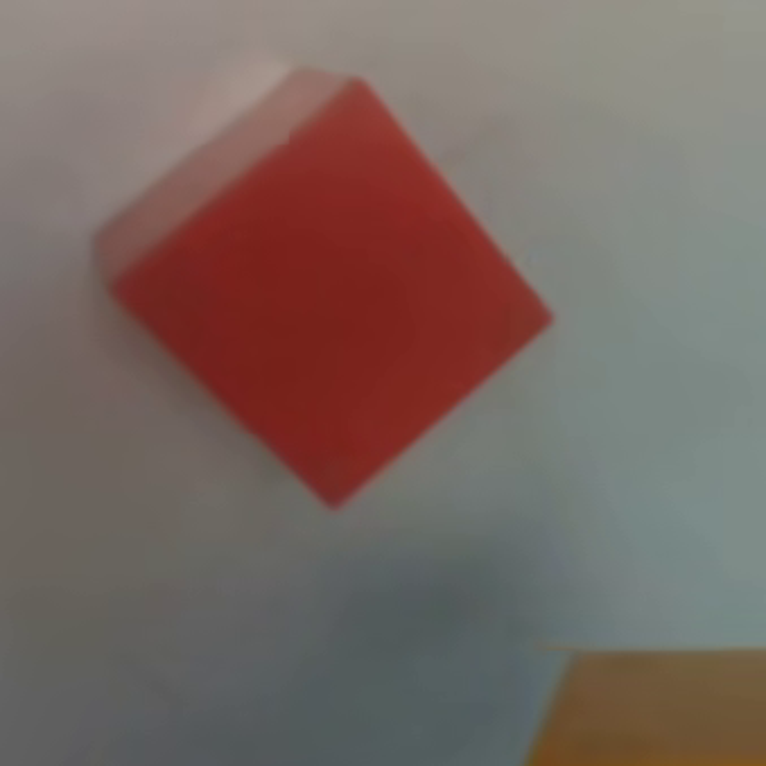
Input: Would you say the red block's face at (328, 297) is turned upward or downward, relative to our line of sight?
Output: Down.
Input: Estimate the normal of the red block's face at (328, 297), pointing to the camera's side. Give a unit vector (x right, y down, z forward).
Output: [0.24, 0.20, -0.95]
